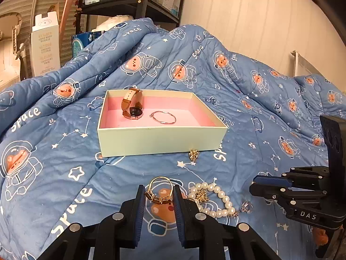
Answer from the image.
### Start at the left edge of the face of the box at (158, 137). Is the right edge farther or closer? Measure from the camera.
farther

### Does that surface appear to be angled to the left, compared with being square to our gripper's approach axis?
nope

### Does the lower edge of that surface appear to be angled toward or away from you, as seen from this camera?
away from me

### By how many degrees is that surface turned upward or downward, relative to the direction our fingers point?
downward by 28 deg

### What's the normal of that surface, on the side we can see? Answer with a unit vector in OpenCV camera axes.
[0.29, 0.57, -0.77]

